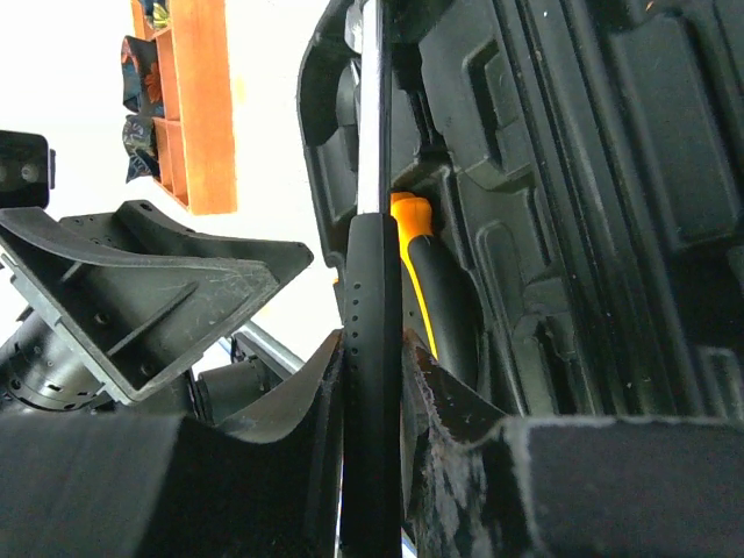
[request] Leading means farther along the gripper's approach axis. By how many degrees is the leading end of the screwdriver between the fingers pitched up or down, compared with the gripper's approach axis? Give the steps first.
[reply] Ends: upper (376, 0); lower (371, 557)
Axis, lower to upper (right, down, forward): (0.01, -0.94, 0.35)
Fingers: (0.01, -0.76, 0.65)
Result: 20 degrees up
